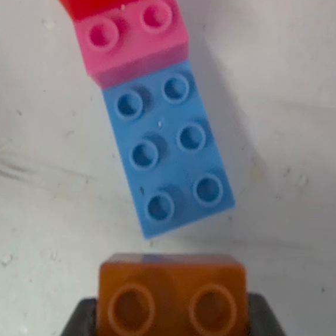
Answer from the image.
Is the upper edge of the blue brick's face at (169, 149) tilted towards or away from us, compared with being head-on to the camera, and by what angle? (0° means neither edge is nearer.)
3 degrees away
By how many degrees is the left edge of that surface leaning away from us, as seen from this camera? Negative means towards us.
0
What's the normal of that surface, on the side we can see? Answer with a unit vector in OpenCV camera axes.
[-0.01, -0.01, -1.00]
